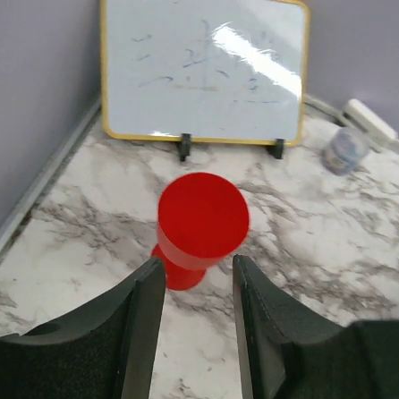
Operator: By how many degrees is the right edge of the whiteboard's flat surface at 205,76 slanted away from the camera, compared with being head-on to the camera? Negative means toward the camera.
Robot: 15
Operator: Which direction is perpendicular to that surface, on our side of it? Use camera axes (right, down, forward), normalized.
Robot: [0.23, 0.11, -0.97]
